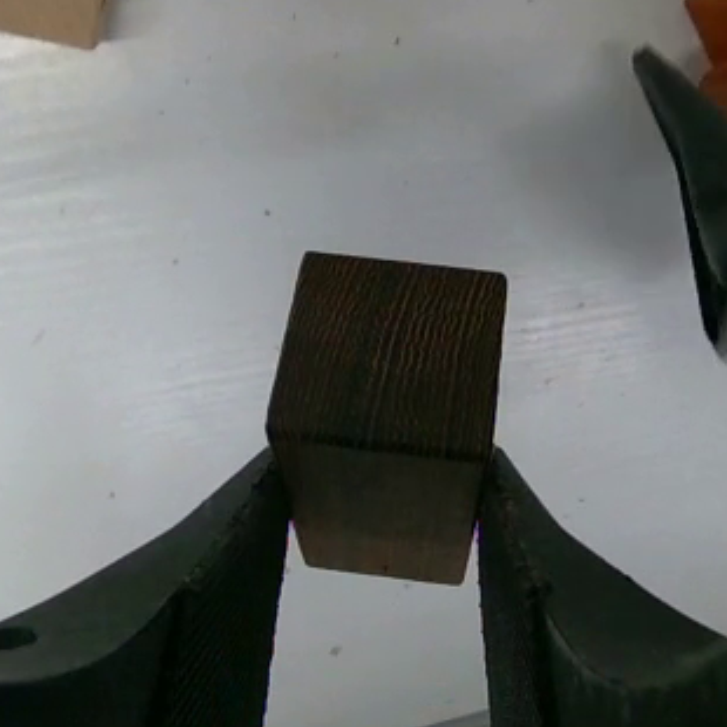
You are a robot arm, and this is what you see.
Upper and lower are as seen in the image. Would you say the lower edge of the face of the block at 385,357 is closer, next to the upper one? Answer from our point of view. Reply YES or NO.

YES

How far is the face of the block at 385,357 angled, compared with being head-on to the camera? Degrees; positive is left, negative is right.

2

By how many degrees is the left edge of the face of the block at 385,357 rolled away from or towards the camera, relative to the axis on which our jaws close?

0°

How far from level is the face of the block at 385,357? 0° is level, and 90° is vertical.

54°

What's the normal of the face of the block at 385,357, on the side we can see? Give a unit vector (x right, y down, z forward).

x=-0.05, y=-0.50, z=-0.87

